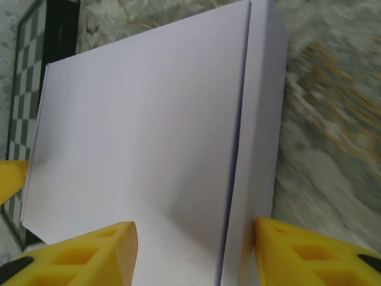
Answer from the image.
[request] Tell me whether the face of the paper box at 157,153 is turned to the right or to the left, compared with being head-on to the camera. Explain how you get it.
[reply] Normal (right, down, forward): x=-0.60, y=-0.13, z=-0.79
Result: to the left
